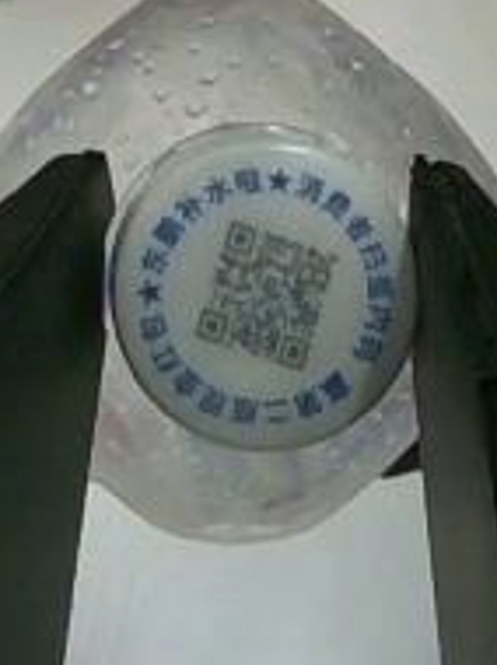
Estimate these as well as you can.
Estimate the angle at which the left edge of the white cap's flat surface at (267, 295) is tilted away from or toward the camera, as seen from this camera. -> Toward by 3°
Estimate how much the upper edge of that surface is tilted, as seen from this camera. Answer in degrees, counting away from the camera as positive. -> -5
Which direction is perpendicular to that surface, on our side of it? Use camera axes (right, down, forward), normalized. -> [0.04, 0.11, -0.99]
